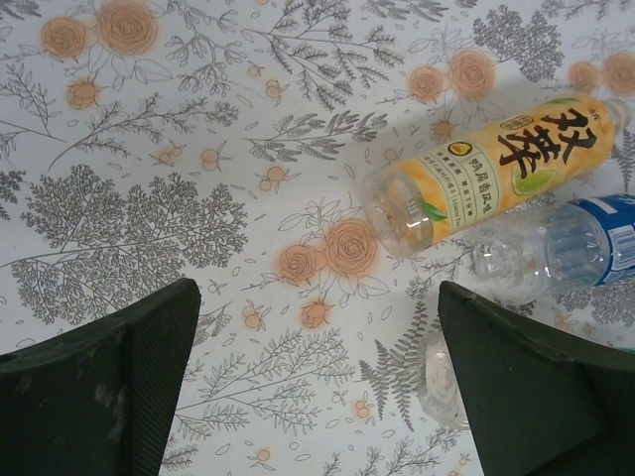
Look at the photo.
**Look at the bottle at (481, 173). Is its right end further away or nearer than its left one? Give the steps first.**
Ends: right (627, 105); left (370, 224)
Axis, left to right (right, down, forward): (0.90, -0.41, 0.17)
Result: Further away.

